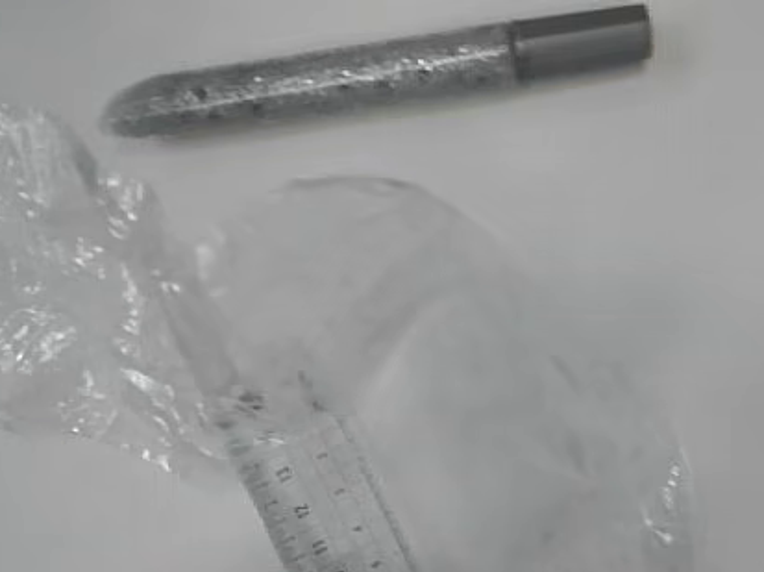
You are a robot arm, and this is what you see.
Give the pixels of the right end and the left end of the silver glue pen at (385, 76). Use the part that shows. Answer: (652, 35) and (100, 119)
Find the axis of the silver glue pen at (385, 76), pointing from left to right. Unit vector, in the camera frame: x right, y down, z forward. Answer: x=0.98, y=-0.18, z=-0.08
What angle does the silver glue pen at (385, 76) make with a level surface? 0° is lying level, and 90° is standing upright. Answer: 4 degrees
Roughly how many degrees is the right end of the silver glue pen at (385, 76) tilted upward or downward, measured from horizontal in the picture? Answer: up by 9 degrees
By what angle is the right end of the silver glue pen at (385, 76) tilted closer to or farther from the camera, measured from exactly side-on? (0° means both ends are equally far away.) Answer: closer by 2 degrees
